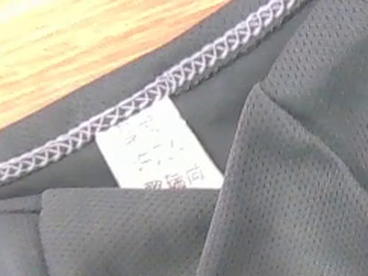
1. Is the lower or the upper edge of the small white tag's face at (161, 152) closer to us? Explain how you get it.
Normal (right, down, forward): [-0.36, -0.16, -0.92]
Result: Lower.
